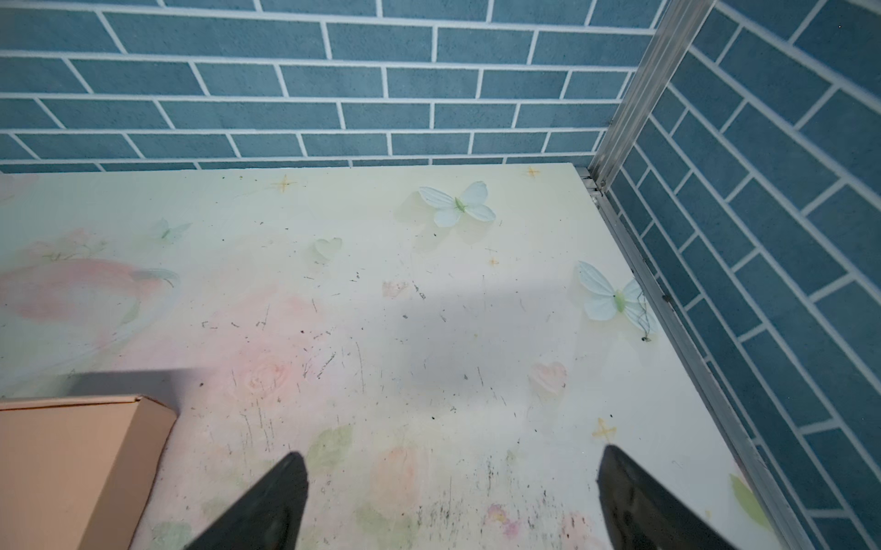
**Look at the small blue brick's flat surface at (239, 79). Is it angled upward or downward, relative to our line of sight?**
Down.

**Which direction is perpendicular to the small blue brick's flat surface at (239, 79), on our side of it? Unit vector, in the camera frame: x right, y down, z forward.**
x=0.12, y=0.81, z=-0.58

